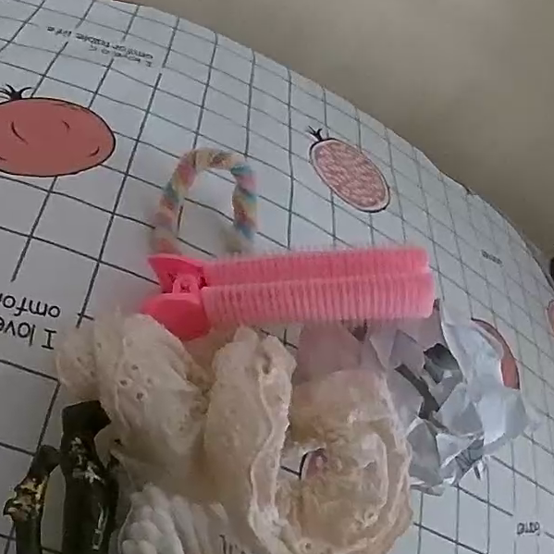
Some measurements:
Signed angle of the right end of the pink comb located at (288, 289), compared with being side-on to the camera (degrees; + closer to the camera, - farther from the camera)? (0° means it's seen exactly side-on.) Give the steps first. Ends: right (434, 284); left (141, 301)
Axis, left to right (right, down, forward): [0.99, -0.09, -0.08]
Result: 4
